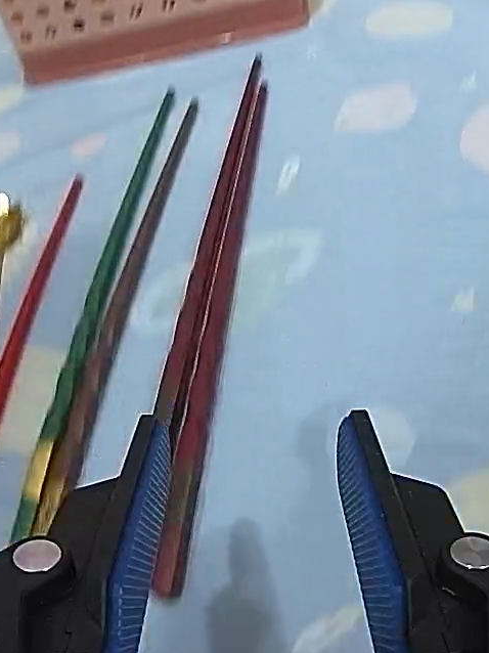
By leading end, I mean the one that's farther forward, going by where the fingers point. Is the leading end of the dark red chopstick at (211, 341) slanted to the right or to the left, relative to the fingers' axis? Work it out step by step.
Ends: upper (264, 84); lower (163, 597)
Axis, lower to upper (right, down, forward): [0.13, -0.80, 0.59]
Fingers: [0.01, -0.33, 0.95]
Result: Right.
